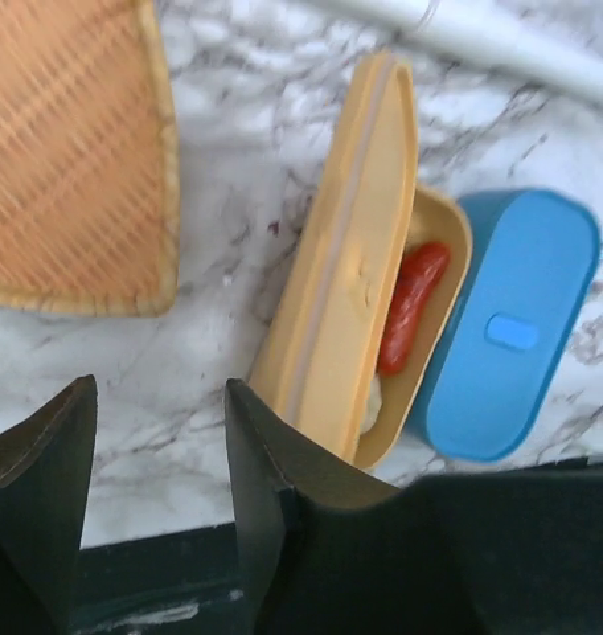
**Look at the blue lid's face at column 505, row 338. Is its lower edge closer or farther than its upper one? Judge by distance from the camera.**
Farther

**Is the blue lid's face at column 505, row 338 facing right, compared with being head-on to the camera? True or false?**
True

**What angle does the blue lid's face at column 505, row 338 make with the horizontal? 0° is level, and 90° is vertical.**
1 degree

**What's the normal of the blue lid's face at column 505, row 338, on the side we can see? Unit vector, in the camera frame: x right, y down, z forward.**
(0.48, 0.21, -0.85)

